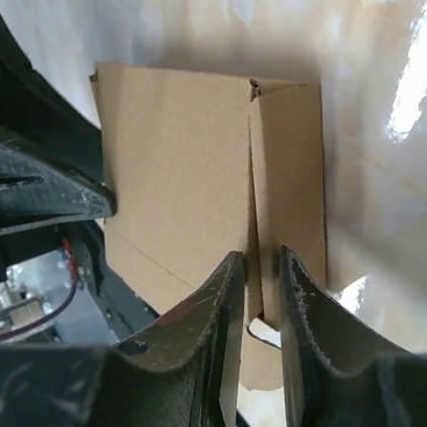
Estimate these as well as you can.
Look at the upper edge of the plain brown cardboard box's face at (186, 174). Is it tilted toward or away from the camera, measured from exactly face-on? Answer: toward the camera
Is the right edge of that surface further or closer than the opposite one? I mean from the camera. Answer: closer
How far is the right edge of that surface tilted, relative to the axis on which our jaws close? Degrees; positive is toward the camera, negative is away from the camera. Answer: 50
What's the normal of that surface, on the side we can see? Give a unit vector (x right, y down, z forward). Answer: [-0.83, 0.20, -0.51]
